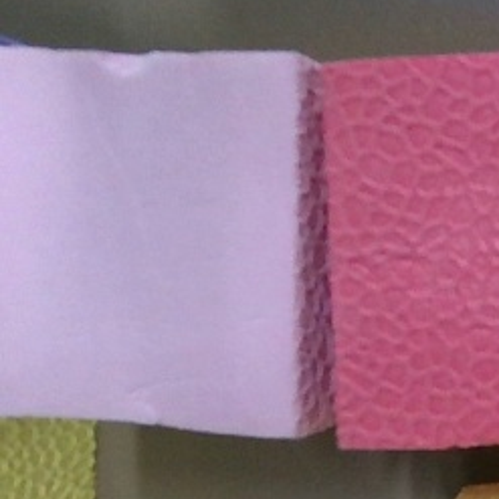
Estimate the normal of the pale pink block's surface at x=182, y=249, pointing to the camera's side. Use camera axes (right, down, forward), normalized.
x=-0.50, y=-0.02, z=-0.86

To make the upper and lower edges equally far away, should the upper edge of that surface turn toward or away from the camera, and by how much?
Turn it toward the camera by 1 deg.

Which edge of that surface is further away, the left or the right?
Left.

